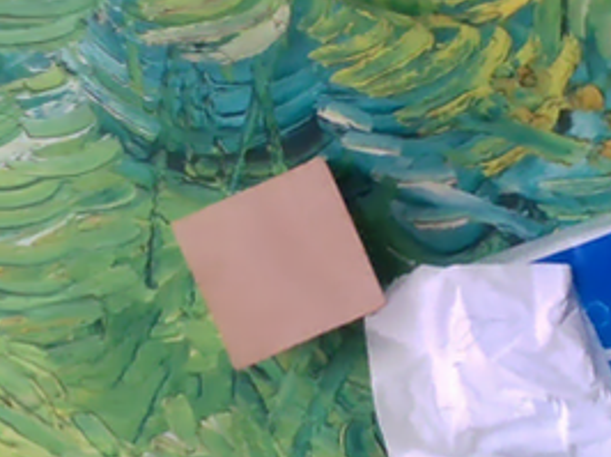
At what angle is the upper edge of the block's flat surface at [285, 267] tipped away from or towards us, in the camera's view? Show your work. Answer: Normal (right, down, forward): x=0.00, y=0.00, z=-1.00
Result: Towards by 2°
